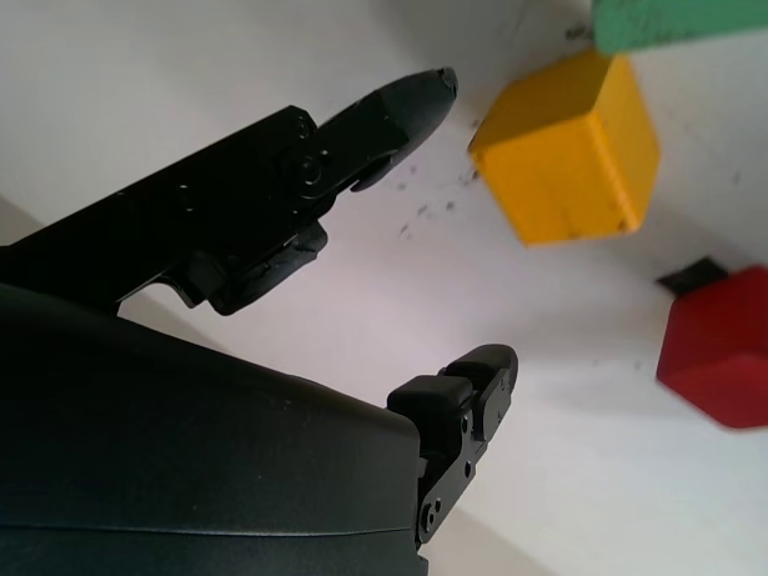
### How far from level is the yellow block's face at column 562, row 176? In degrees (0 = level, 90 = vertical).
1 deg

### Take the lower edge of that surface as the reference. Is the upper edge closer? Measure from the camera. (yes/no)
yes

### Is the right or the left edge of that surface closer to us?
the right edge

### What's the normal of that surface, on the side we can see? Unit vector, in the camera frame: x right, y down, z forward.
(-0.47, 0.73, -0.50)

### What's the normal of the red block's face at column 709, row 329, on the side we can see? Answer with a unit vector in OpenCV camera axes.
(-0.83, -0.56, -0.08)

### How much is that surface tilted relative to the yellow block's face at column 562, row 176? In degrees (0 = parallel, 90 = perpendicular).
89 deg

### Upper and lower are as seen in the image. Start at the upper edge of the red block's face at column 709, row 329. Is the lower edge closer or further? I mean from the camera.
closer

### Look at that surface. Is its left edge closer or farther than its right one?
farther

